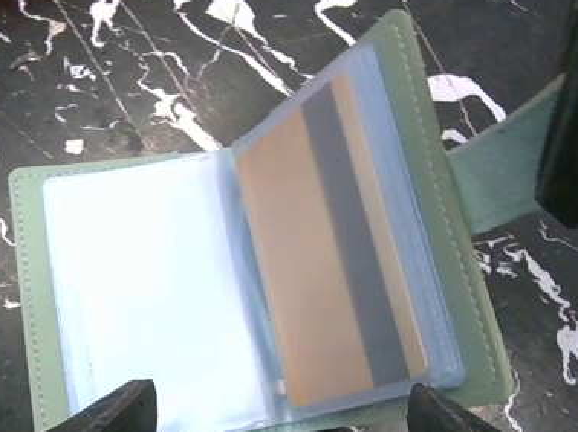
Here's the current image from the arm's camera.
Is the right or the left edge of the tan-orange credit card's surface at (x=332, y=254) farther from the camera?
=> the left edge
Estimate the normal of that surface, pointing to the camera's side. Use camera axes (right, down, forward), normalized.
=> (-0.73, -0.05, -0.68)
